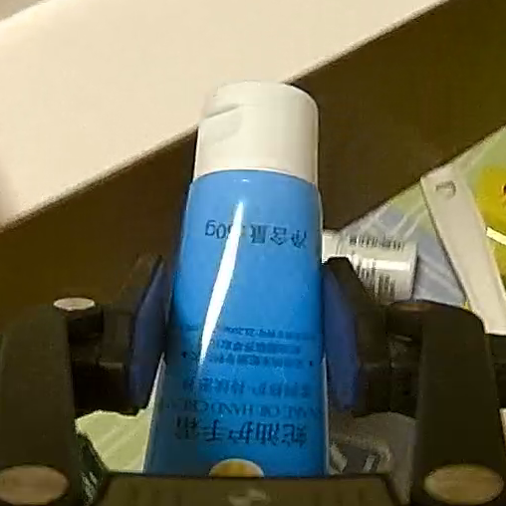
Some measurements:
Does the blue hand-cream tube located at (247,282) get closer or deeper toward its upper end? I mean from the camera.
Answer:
Deeper.
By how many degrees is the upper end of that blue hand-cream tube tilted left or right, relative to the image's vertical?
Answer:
Right by 5°.
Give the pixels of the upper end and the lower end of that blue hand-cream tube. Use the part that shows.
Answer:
(263,82) and (231,480)
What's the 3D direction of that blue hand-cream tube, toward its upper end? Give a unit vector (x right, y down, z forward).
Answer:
x=0.07, y=-0.89, z=0.44
